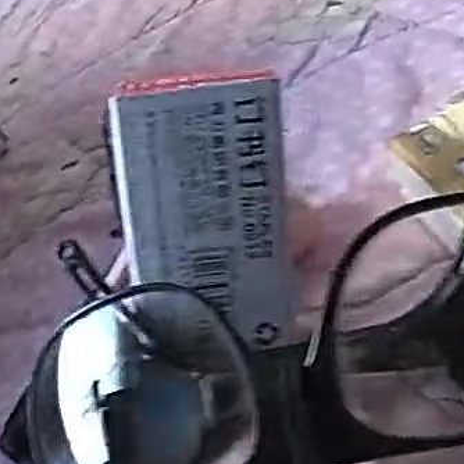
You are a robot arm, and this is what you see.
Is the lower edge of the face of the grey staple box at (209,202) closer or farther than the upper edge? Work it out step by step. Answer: Normal (right, down, forward): [0.01, 0.21, -0.98]
Result: farther
